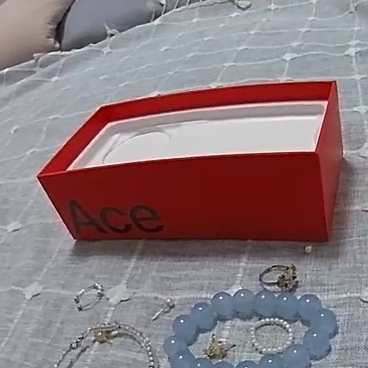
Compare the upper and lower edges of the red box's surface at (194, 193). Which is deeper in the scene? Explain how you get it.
Normal (right, down, forward): (-0.34, 0.60, -0.73)
Result: Lower.
